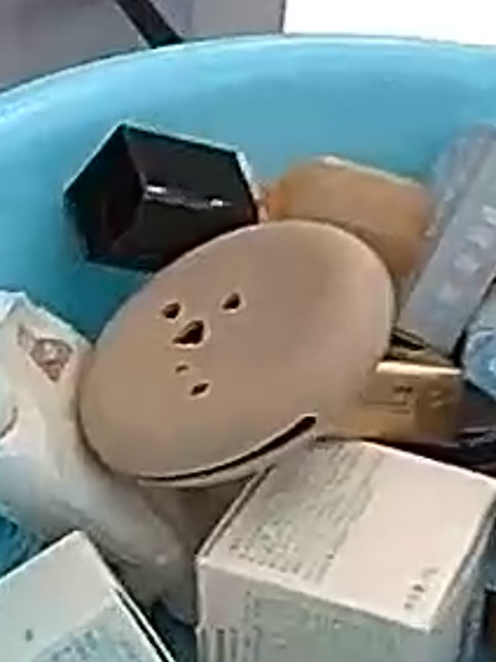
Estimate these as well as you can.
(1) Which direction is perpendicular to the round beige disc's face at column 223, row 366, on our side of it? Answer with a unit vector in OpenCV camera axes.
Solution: x=-0.41, y=-0.67, z=-0.62
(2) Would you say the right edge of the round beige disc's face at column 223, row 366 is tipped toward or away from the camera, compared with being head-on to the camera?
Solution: toward
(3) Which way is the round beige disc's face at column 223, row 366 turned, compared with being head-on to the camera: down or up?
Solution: up
